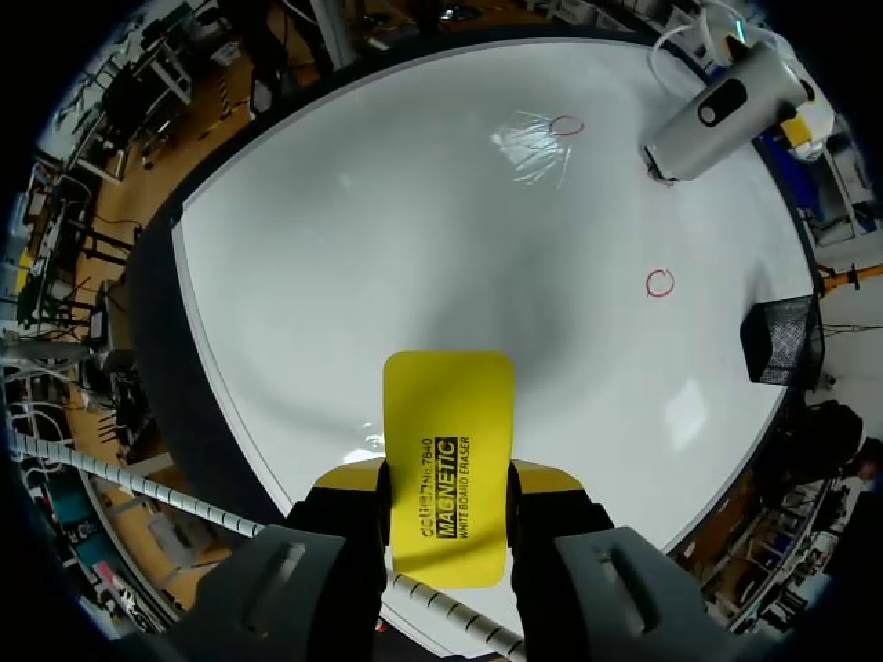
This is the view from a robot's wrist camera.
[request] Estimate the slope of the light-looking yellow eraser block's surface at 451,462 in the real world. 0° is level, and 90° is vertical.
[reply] 5°
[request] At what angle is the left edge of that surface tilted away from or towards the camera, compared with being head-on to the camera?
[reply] 0°
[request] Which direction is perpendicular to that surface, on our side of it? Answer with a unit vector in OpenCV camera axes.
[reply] (-0.03, -0.14, -0.99)
